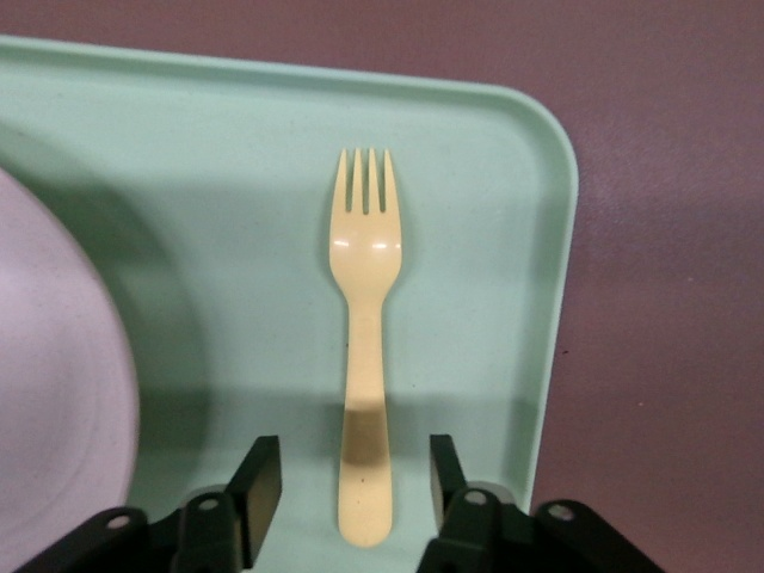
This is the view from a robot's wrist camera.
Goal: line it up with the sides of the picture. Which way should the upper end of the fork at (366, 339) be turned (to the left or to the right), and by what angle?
0 deg
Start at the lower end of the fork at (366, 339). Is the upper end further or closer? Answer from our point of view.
closer
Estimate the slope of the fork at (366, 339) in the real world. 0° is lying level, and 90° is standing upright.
1 deg
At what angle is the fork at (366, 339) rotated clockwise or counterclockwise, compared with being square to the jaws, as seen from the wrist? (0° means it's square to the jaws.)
CW by 1 deg
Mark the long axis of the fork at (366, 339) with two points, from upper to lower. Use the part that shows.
(366, 149) and (366, 546)
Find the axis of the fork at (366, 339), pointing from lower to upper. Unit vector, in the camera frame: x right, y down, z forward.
[0.01, -0.98, -0.18]
